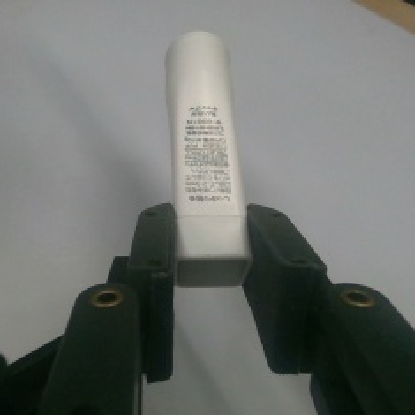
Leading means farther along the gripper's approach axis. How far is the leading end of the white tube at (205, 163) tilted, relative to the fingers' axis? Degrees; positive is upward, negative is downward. 41
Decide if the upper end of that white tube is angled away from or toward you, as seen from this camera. away
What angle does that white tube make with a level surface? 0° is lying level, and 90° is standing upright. 8°
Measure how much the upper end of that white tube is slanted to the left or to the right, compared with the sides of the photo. 5° left
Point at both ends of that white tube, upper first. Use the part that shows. (194, 32) and (215, 286)
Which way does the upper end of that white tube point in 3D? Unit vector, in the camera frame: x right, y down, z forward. [-0.07, -0.85, 0.53]
